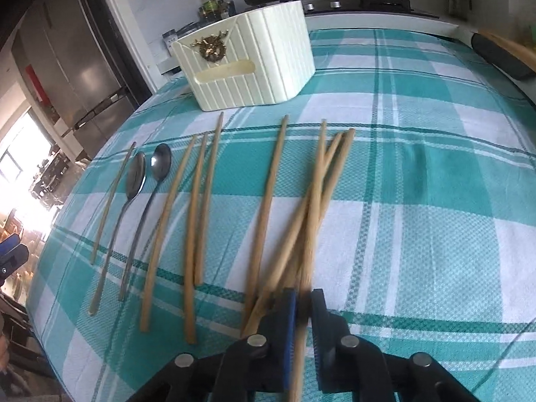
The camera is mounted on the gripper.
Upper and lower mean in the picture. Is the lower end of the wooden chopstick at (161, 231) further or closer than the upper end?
closer
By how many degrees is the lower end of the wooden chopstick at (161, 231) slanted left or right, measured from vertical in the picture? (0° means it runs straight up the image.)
left by 15 degrees
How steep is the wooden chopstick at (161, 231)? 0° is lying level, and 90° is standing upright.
1 degree
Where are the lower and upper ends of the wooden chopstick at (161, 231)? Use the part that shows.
(143, 331) and (195, 134)
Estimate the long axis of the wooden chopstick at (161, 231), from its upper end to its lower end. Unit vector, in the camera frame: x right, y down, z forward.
[0.00, 0.76, -0.66]
